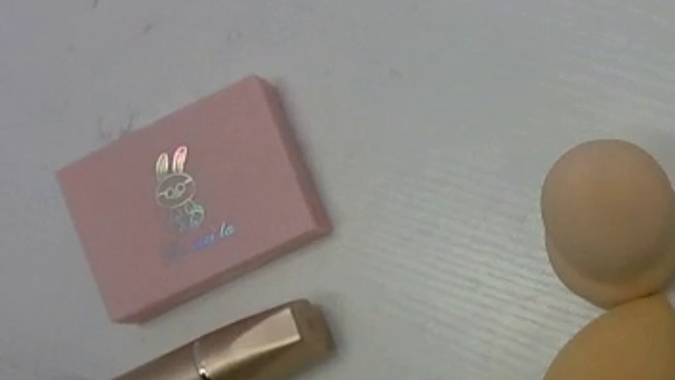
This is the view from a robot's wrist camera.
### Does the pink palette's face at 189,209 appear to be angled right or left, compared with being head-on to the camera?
left

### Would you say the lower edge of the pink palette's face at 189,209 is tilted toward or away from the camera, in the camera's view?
toward

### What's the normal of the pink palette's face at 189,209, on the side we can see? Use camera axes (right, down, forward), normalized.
[-0.44, -0.21, -0.87]

